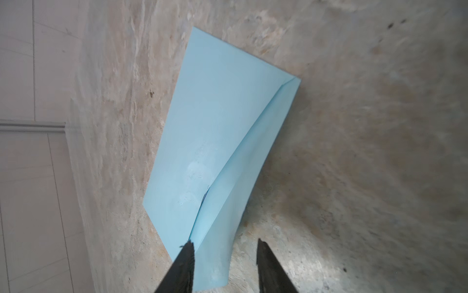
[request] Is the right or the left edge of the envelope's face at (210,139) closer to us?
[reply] The right edge
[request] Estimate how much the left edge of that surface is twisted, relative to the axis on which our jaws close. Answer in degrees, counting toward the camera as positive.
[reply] -40
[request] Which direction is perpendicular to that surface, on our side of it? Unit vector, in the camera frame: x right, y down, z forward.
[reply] (-0.60, 0.01, -0.80)
